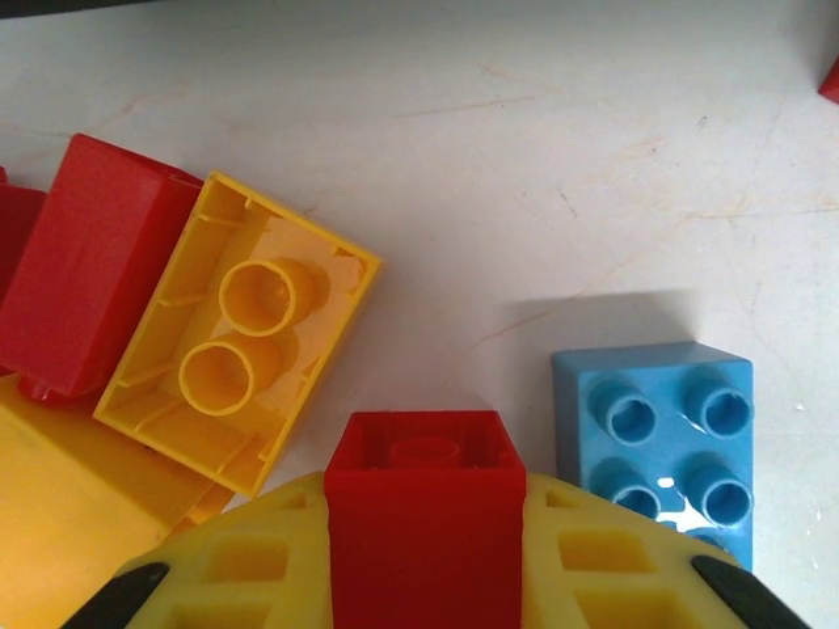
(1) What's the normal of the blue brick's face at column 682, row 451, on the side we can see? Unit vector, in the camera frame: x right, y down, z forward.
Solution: x=-0.02, y=0.10, z=-0.99
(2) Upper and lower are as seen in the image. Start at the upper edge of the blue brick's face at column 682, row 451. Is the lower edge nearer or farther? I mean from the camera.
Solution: Farther.
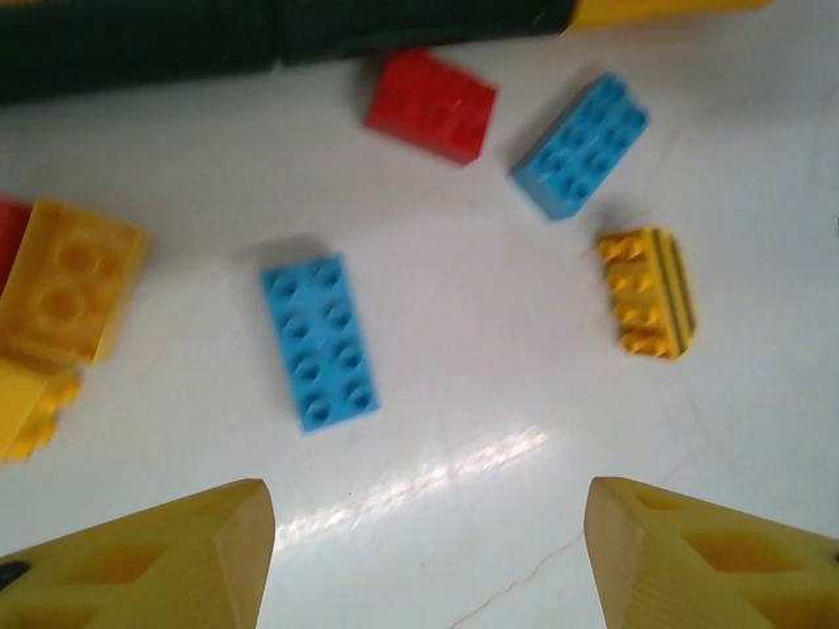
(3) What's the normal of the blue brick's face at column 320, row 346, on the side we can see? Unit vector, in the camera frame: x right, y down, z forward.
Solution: x=0.31, y=0.04, z=-0.95
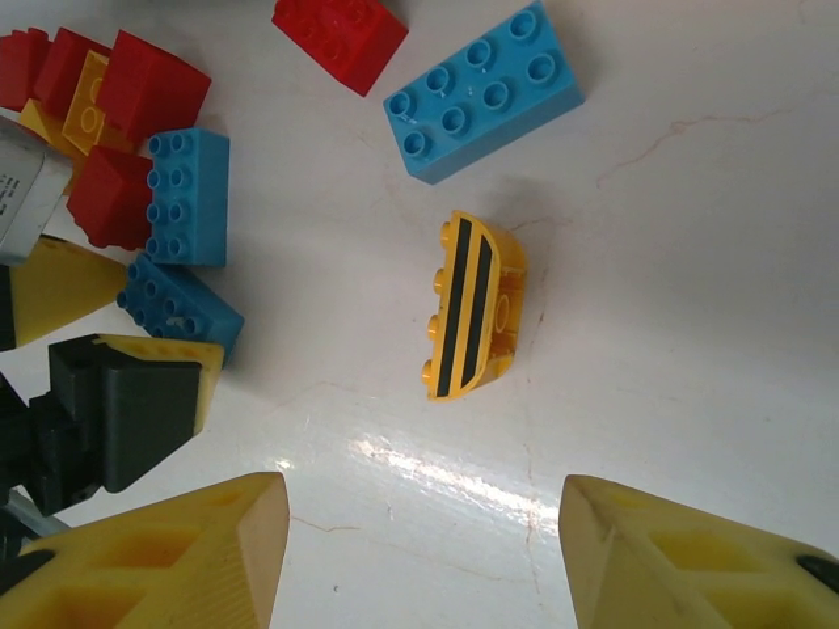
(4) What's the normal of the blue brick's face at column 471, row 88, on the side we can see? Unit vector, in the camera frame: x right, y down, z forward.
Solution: x=-0.44, y=0.04, z=-0.90
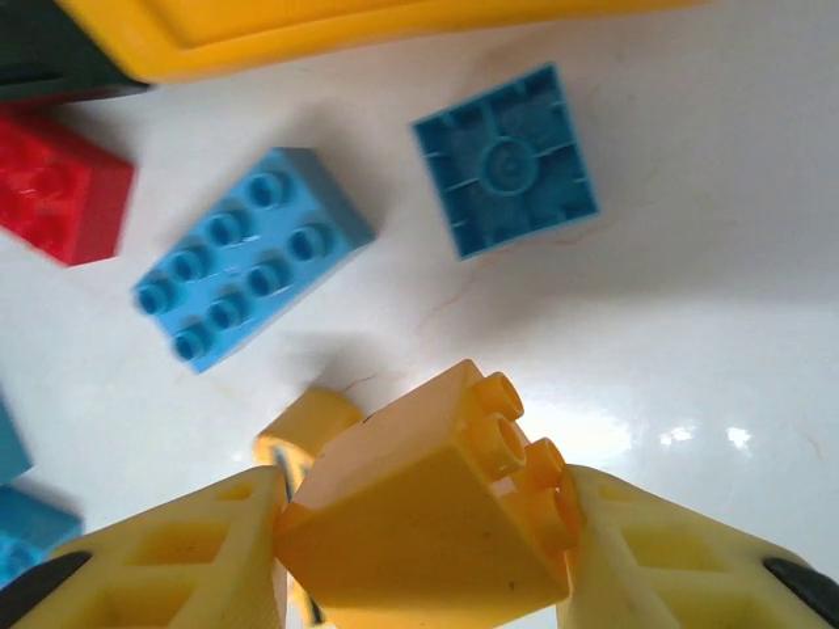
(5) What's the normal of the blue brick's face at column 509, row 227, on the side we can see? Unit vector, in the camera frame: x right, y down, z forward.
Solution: x=-0.28, y=0.29, z=-0.92
